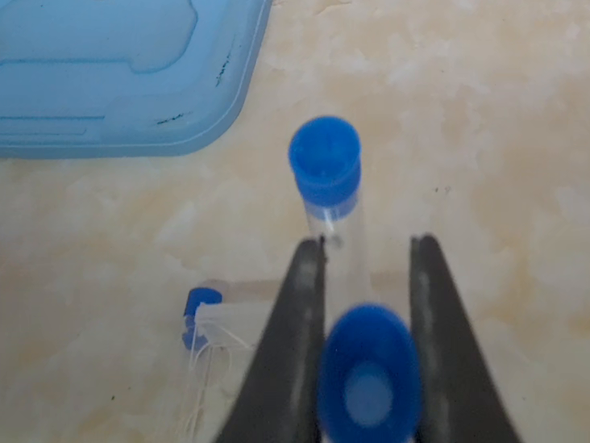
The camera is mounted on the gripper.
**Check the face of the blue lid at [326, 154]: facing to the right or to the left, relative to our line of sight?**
left

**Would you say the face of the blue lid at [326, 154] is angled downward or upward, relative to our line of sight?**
up

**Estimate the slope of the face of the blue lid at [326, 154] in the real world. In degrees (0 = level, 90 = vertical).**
12 degrees

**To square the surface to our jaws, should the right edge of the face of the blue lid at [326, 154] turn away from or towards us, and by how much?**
turn it 5 degrees away from us

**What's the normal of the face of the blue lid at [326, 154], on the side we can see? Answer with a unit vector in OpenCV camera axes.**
[-0.18, -0.24, -0.95]

